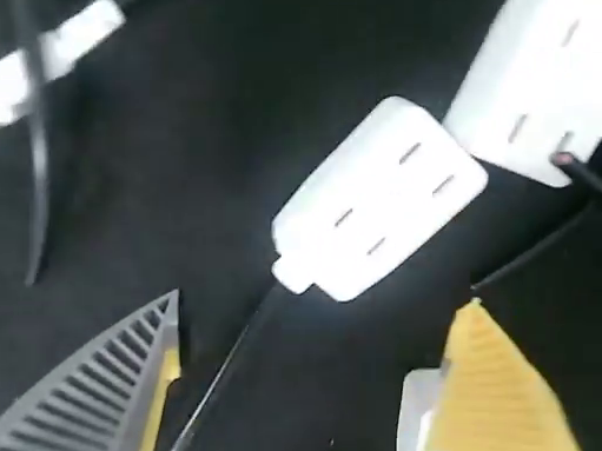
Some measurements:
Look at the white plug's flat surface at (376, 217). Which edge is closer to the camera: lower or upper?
The upper edge.
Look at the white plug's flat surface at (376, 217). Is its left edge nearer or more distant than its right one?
Nearer.
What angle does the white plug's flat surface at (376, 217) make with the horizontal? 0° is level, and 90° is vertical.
3 deg.
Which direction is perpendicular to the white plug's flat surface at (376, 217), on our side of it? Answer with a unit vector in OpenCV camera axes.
(0.08, 0.36, -0.93)
